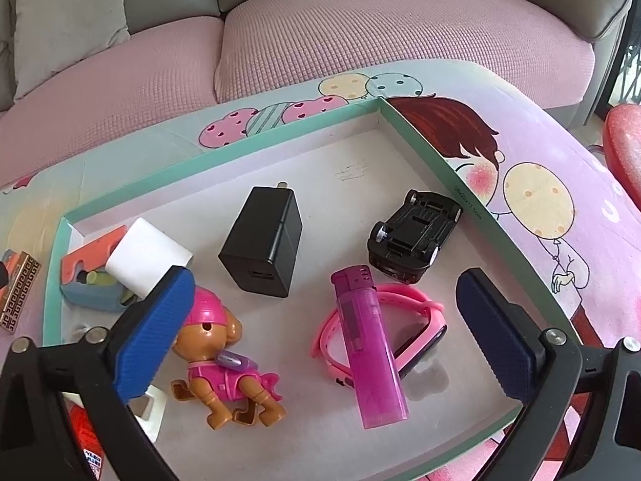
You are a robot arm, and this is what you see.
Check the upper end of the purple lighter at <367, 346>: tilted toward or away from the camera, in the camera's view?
Away.
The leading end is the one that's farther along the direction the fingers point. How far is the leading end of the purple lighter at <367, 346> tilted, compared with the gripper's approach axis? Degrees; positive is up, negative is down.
28
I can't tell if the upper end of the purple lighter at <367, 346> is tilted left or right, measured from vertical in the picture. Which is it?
Left.
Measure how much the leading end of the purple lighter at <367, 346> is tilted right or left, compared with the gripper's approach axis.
Left by 8°.
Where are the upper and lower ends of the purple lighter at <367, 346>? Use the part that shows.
<350, 266> and <384, 425>
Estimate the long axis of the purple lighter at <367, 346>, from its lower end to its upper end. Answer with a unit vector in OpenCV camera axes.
[-0.12, -0.80, 0.58]
